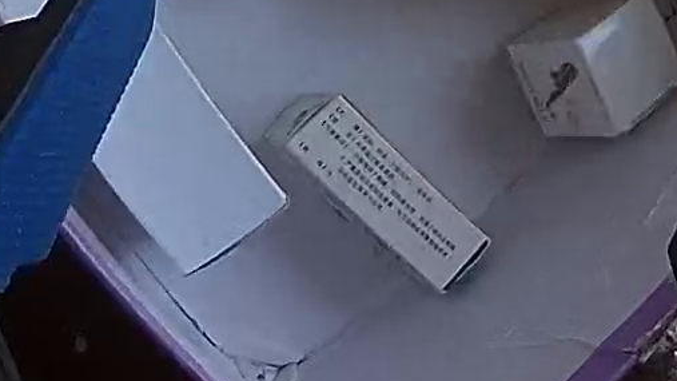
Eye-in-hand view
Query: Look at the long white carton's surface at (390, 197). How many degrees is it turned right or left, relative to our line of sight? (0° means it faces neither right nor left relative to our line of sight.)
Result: right by 21°
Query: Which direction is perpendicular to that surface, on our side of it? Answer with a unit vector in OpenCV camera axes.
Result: [0.31, 0.10, -0.95]
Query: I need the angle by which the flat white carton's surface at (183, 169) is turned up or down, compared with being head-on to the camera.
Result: down by 2°
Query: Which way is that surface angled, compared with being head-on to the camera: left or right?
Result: right
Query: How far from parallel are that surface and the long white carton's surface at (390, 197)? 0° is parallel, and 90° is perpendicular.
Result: 4°
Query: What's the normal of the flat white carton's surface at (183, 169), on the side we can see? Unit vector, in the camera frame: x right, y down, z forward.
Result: [0.34, 0.04, -0.94]
